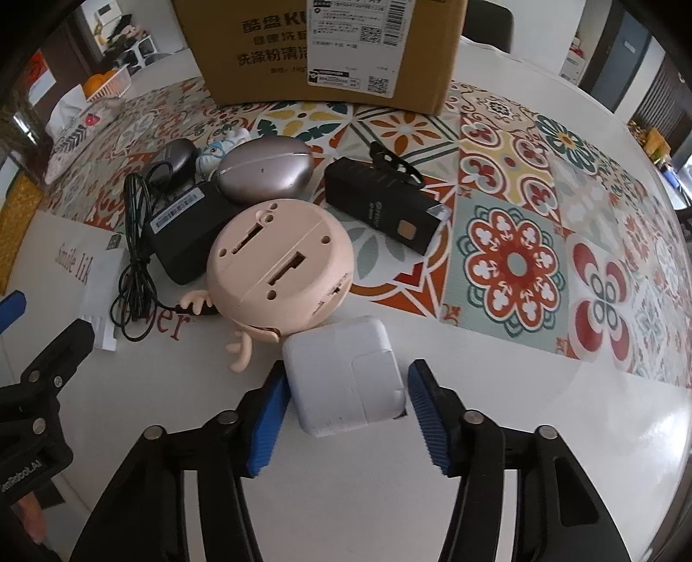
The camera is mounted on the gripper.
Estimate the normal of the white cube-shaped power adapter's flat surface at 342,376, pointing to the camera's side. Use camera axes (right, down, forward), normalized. (-0.01, -0.43, -0.90)
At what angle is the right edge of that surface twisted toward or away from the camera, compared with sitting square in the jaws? 0 degrees.
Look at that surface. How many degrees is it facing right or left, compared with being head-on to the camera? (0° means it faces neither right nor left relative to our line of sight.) 1 degree left.
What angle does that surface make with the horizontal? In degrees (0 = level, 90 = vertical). 5 degrees.
